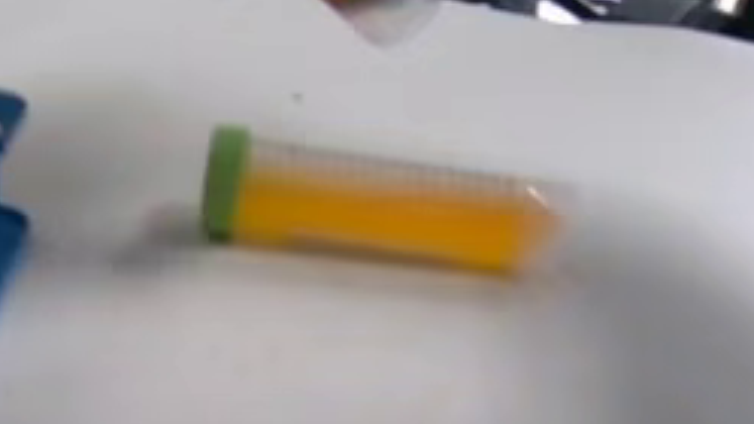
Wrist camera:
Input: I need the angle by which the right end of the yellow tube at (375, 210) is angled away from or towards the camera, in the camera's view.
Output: 5° away from the camera
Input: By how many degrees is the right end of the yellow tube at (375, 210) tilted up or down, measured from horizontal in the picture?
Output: 8° down
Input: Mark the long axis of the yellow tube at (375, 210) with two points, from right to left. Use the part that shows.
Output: (553, 235) and (204, 187)
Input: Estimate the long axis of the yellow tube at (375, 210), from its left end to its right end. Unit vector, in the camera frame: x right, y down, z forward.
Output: x=0.98, y=0.16, z=0.09
